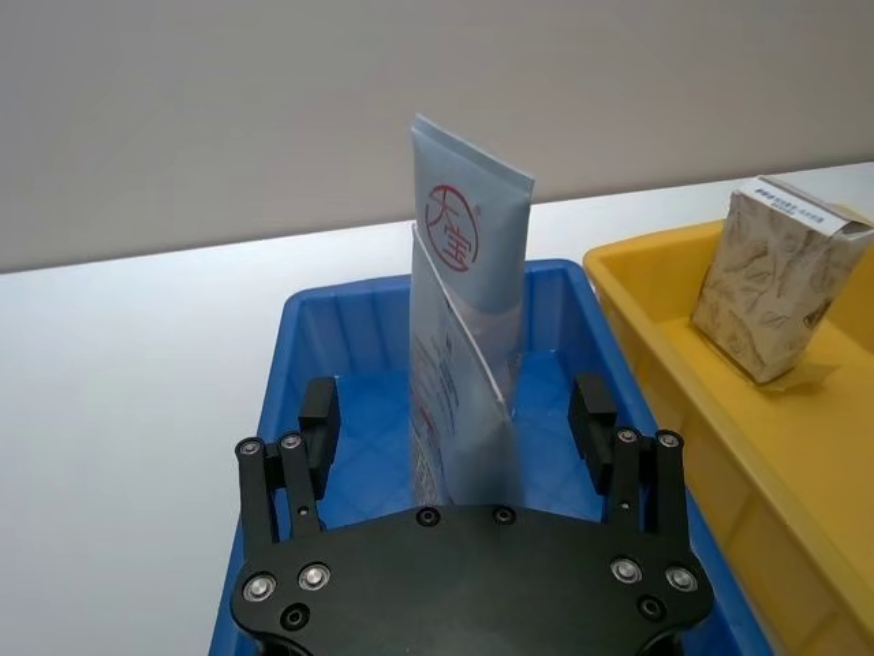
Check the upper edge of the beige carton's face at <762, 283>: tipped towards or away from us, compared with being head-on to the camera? Towards
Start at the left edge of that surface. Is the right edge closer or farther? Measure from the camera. Closer
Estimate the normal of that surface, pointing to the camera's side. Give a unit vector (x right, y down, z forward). [-0.94, 0.24, -0.24]
